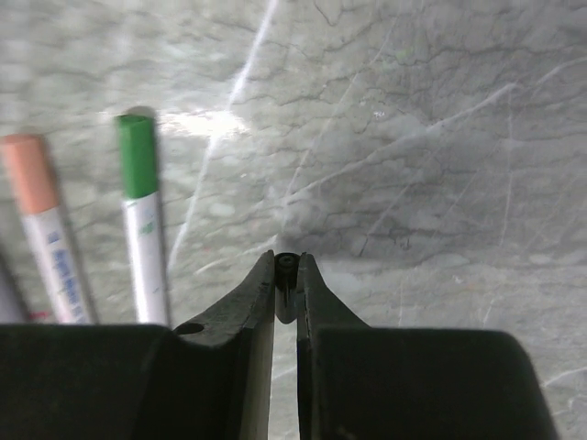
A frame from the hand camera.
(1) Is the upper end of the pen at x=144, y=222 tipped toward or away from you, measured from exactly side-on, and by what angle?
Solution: 35° toward.
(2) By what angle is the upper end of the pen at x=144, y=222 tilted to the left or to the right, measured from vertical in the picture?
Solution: 5° left.
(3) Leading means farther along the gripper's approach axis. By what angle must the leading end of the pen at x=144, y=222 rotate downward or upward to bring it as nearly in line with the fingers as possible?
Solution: Turn it 71° down.
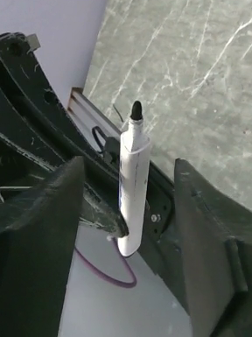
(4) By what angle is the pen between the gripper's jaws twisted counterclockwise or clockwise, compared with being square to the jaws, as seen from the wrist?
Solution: 2° CW.
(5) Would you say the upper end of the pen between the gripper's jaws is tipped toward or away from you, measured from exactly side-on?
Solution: Toward.
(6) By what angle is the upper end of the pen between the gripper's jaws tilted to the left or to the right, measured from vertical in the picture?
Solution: 1° right.
